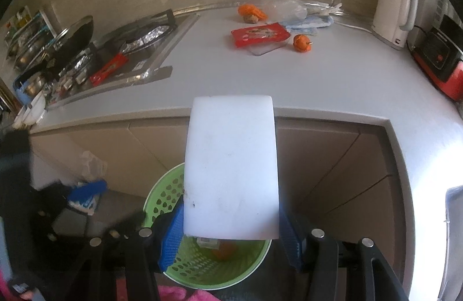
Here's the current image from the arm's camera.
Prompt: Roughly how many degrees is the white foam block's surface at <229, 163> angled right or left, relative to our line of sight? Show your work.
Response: Normal (right, down, forward): (-0.11, -0.37, -0.92)
Result: 7 degrees left.

